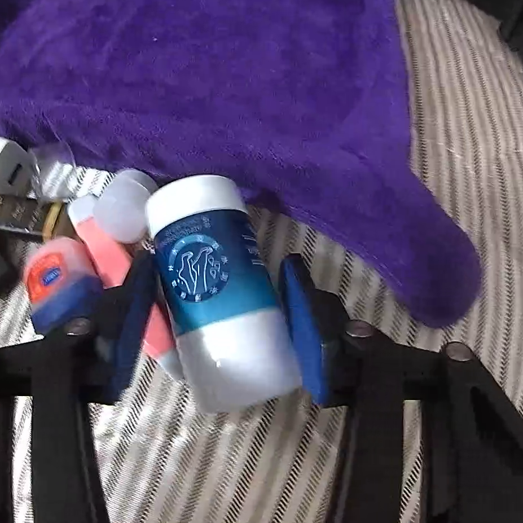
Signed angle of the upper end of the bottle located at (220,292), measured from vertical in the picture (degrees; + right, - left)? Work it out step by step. Ends: upper (188,177); lower (254,404)
Result: -16
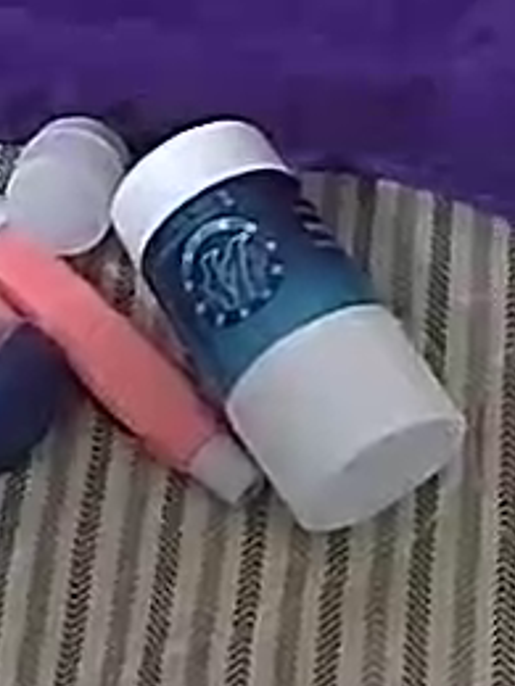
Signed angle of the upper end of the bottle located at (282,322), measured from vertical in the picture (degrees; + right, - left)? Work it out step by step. Ends: upper (170,138); lower (397,502)
Result: -32
